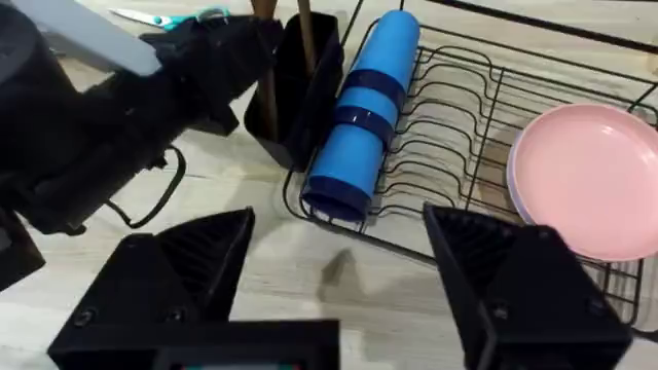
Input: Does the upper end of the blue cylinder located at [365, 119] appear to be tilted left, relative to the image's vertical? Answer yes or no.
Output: no
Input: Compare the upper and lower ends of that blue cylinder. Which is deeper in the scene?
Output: upper
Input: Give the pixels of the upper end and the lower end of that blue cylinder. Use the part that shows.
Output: [406, 12] and [327, 215]
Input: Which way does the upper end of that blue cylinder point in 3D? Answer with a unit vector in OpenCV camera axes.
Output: (0.36, -0.89, 0.27)
